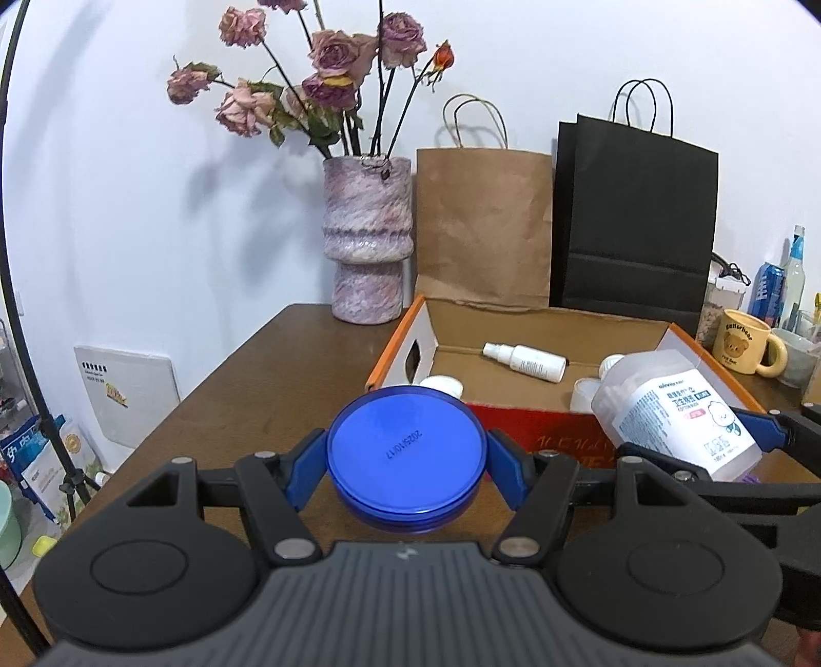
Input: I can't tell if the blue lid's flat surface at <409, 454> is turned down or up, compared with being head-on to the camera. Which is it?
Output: up
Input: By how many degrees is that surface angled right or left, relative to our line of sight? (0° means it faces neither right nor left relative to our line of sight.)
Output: left by 2 degrees
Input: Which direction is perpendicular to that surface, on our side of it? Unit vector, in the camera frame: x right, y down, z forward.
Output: [-0.03, -0.80, -0.61]
